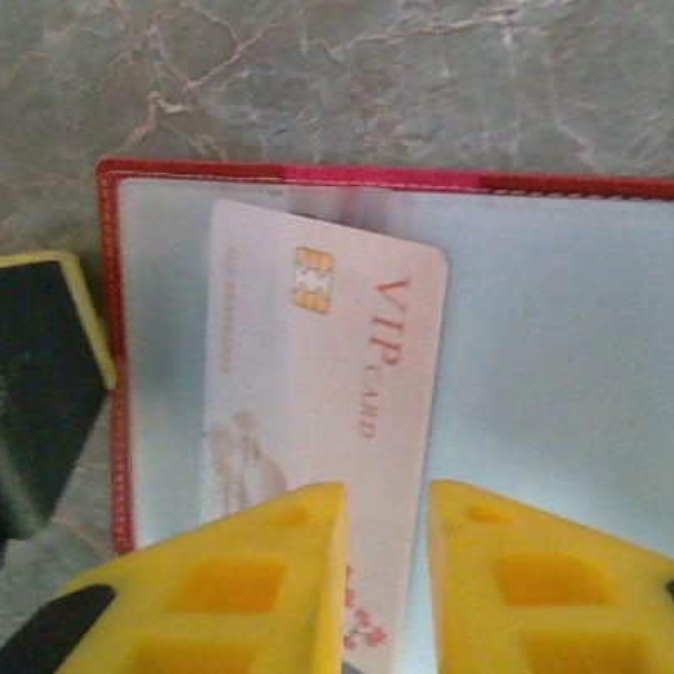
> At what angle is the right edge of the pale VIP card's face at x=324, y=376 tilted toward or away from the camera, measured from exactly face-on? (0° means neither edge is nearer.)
toward by 42°
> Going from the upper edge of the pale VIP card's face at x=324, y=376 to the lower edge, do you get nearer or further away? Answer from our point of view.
further away
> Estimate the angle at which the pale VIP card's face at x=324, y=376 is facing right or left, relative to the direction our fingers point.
left by 37°
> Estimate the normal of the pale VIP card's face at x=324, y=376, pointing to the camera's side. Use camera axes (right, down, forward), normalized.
[-0.64, 0.21, -0.74]
